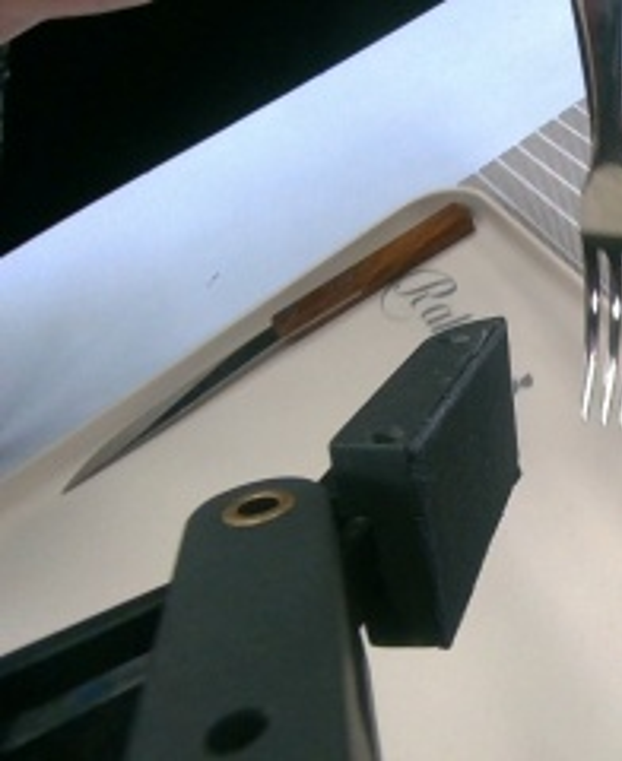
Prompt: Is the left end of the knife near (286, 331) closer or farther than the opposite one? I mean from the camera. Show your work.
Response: Ends: left (58, 484); right (467, 209)
Axis, right to left (right, down, forward): (-0.76, 0.59, 0.26)
Result: farther

